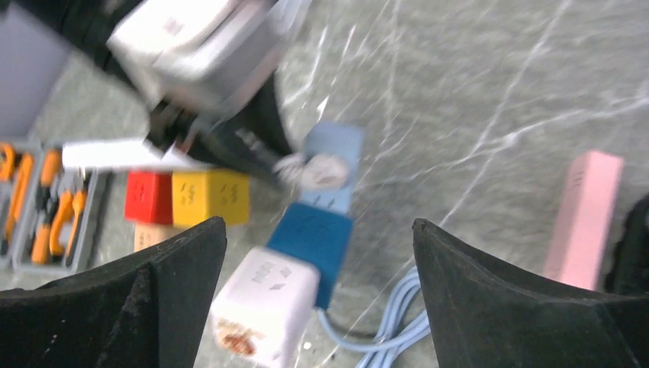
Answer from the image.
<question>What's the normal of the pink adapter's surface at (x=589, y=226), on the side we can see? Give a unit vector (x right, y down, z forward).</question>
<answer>[-0.23, -0.22, -0.95]</answer>
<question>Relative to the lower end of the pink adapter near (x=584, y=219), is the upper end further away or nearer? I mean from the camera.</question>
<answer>further away</answer>
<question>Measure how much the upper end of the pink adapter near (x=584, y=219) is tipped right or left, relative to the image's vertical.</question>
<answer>12° right</answer>
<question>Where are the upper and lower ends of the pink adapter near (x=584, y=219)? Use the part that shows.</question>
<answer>(x=598, y=151) and (x=569, y=285)</answer>
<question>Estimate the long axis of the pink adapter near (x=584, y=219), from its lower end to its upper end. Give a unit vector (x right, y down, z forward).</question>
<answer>[0.33, -0.93, 0.15]</answer>
